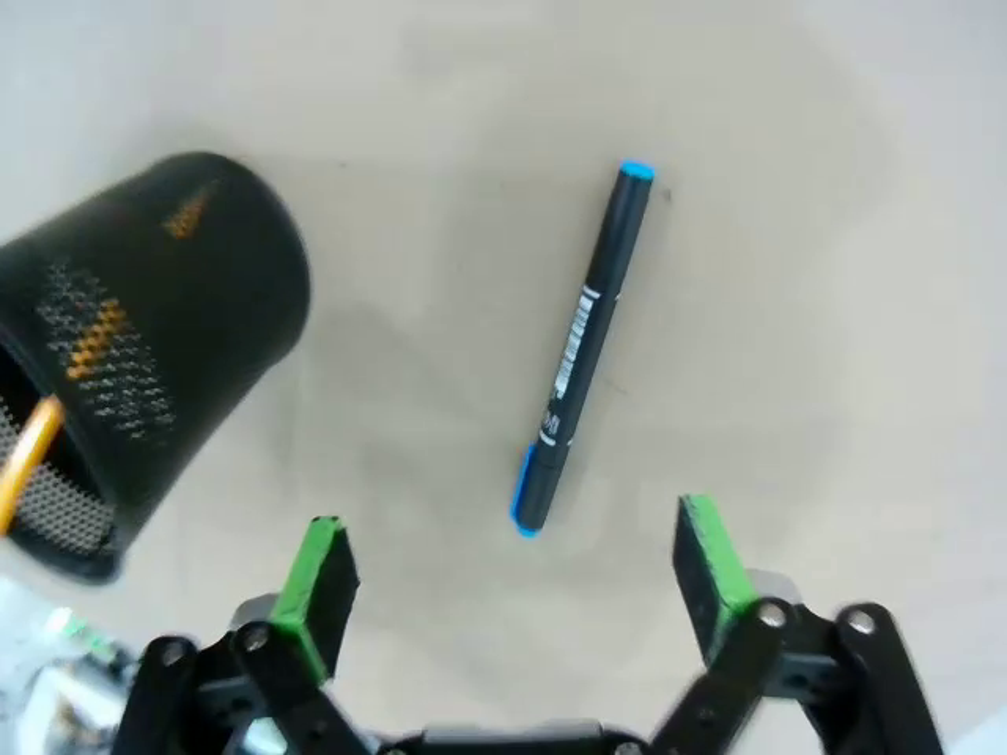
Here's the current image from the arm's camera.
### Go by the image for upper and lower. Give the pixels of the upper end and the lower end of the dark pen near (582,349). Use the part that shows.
(640,163) and (520,534)

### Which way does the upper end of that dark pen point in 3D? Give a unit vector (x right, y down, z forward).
(0.21, -0.83, -0.52)

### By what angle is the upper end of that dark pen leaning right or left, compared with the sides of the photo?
18 deg right

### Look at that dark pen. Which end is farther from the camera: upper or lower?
Lower

